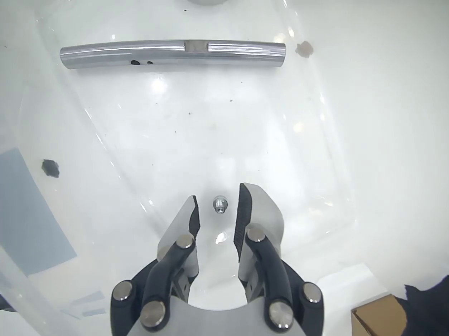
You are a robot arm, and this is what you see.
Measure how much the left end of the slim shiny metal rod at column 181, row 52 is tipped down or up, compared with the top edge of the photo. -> 1° down
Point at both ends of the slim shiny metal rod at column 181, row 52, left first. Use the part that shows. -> column 60, row 58 and column 285, row 55
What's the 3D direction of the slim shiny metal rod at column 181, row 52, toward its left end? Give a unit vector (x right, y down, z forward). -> (-1.00, 0.02, -0.06)
